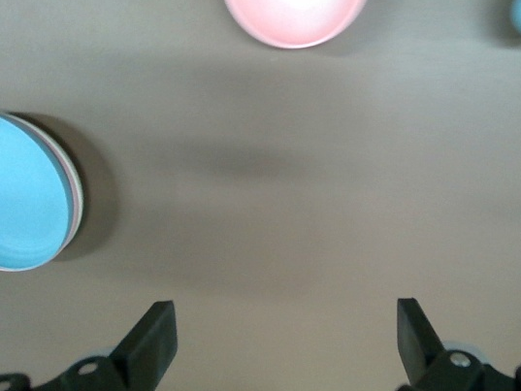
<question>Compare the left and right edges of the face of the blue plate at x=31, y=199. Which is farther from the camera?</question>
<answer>Left</answer>
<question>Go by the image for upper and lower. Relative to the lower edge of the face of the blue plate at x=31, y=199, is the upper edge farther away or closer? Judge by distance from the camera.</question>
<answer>Closer</answer>
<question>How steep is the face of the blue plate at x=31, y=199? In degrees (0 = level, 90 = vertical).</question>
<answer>2°</answer>
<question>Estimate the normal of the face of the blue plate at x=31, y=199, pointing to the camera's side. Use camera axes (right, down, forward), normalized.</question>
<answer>x=-0.23, y=0.34, z=-0.91</answer>
